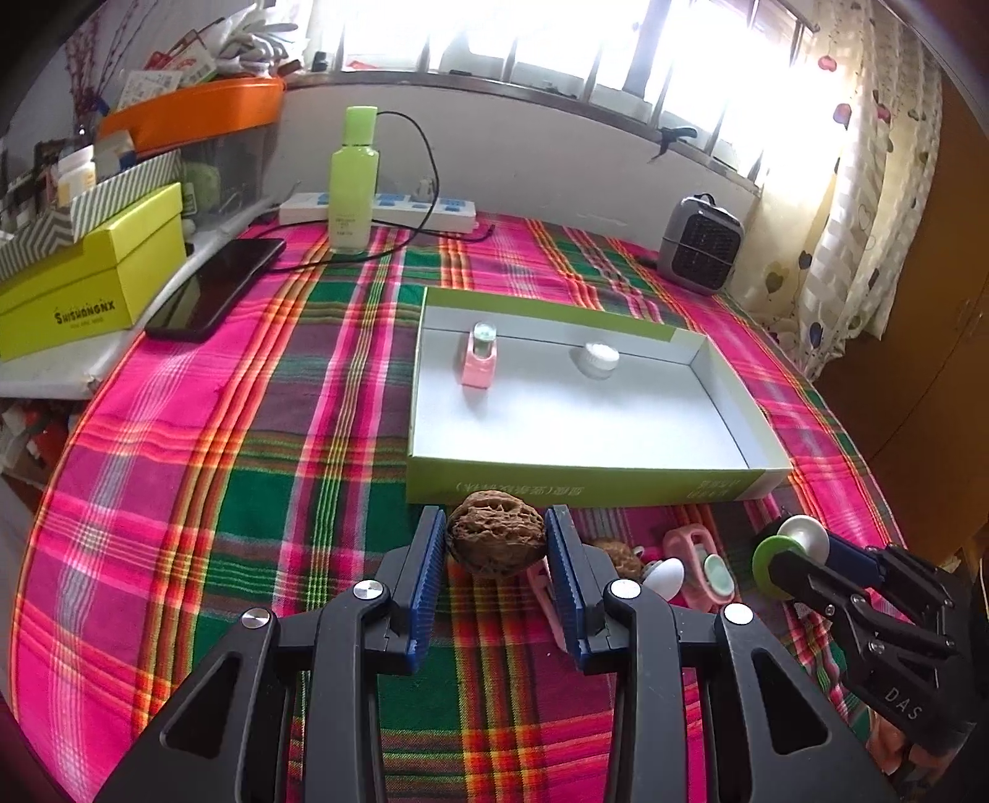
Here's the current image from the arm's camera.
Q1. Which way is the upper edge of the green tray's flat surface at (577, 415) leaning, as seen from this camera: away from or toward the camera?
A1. away from the camera

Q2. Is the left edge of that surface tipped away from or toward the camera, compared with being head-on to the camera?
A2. toward the camera

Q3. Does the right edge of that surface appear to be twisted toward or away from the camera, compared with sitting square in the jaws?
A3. away from the camera

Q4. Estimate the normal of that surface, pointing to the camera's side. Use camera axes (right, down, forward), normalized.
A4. [0.20, -0.70, -0.69]

